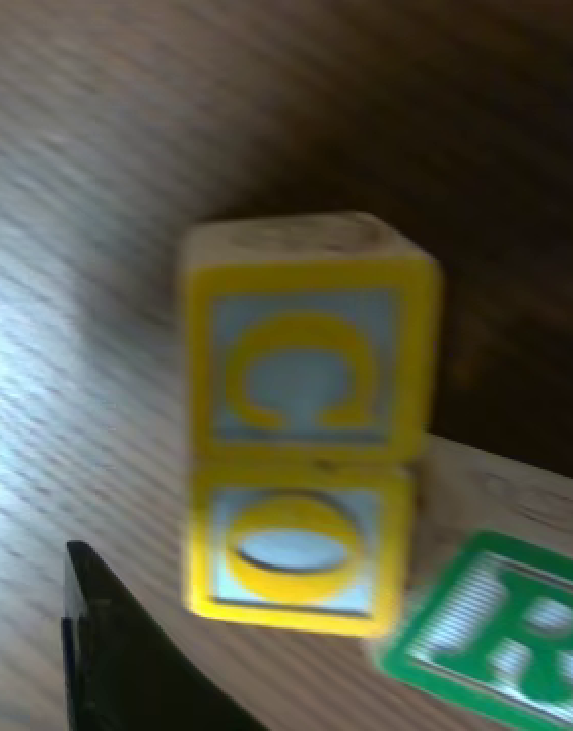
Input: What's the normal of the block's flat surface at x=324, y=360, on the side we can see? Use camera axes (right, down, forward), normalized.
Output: [0.13, 0.33, -0.94]
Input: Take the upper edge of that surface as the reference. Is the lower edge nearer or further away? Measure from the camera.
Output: Further away
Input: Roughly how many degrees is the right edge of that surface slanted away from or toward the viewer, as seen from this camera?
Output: 10° away
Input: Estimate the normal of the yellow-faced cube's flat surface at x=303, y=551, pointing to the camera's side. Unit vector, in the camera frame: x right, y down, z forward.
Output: [0.10, 0.34, -0.93]
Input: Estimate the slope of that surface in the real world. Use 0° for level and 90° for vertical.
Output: 1°
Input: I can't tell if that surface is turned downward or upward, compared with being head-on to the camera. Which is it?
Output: Down
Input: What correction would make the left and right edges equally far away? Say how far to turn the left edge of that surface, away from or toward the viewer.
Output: Turn it 6° away from the viewer
